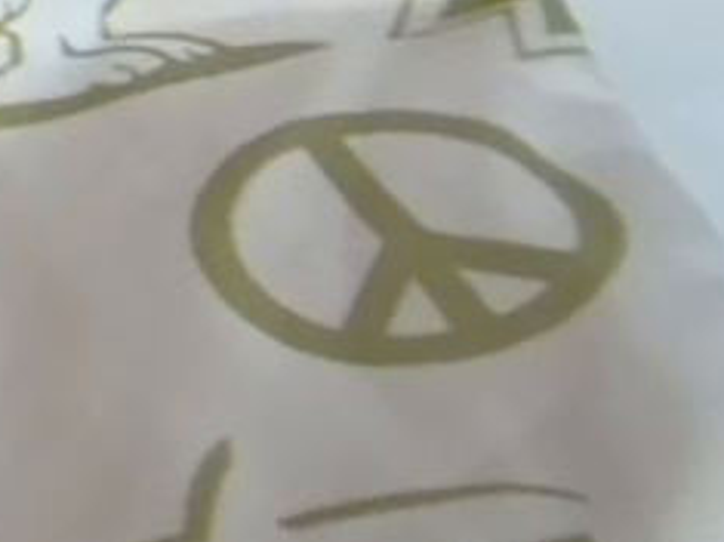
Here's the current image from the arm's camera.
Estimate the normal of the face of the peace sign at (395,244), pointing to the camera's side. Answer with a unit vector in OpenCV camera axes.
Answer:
[-0.14, -0.61, -0.78]
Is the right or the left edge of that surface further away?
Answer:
Left
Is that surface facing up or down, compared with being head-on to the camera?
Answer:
Up
